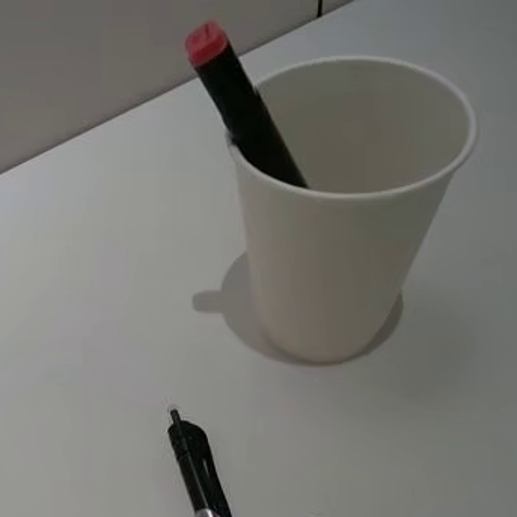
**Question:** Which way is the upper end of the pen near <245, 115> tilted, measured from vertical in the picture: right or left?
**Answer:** Left

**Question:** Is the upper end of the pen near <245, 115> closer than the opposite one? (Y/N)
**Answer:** Y

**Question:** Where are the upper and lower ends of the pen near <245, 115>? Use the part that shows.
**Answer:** <193, 31> and <293, 194>

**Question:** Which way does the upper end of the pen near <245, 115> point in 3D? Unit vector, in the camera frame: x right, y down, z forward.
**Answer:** x=-0.43, y=-0.55, z=-0.72

